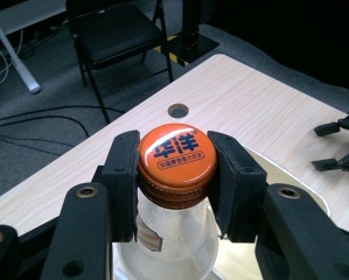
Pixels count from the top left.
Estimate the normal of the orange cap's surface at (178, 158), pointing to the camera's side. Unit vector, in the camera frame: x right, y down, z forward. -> [0.03, -0.67, -0.74]
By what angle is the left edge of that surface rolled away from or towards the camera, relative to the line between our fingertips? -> 2 degrees away.
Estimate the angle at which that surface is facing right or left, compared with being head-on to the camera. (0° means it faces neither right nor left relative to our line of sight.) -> 3 degrees right.
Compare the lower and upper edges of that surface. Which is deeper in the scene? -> Upper.
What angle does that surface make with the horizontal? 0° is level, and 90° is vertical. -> 6 degrees.
